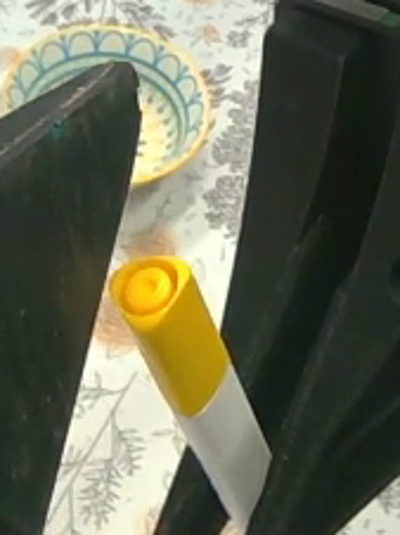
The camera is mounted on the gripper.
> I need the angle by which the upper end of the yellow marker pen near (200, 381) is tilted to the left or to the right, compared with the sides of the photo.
Left by 25 degrees.
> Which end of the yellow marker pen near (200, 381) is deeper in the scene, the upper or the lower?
Lower.
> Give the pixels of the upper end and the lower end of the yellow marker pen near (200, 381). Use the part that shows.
(142, 256) and (263, 514)
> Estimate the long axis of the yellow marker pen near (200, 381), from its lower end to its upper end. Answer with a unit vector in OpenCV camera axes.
(-0.23, -0.54, -0.81)
